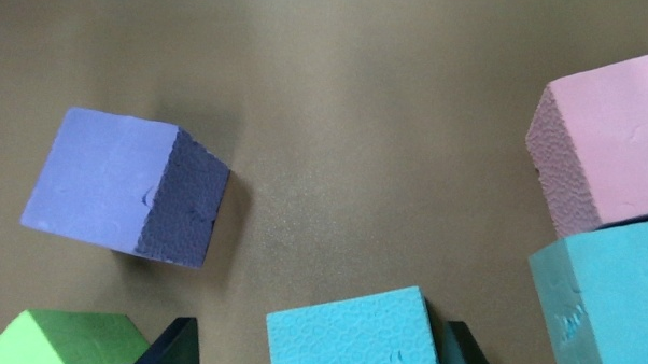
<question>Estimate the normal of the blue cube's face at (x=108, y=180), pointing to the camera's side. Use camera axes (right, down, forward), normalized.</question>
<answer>[-0.18, -0.31, -0.93]</answer>
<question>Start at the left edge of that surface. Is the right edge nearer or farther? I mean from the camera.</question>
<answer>nearer</answer>
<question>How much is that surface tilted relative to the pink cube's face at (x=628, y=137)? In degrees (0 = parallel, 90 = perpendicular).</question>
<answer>7 deg</answer>
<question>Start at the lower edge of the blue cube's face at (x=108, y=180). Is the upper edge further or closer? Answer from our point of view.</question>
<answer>further</answer>
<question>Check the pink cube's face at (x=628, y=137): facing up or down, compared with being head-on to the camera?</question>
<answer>up</answer>
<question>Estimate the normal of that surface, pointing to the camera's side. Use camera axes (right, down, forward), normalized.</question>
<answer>[-0.29, -0.29, -0.91]</answer>
